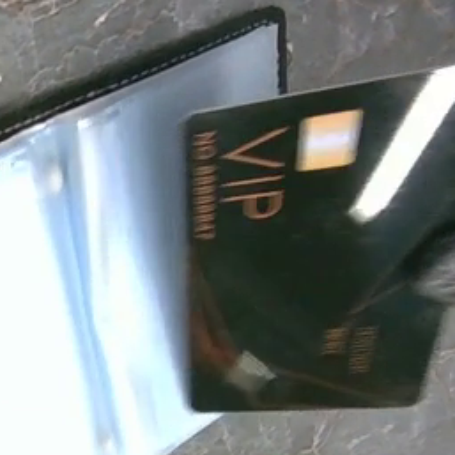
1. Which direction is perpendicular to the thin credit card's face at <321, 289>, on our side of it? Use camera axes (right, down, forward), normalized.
[-0.08, 0.43, -0.90]
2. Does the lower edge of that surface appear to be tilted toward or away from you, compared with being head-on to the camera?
Away
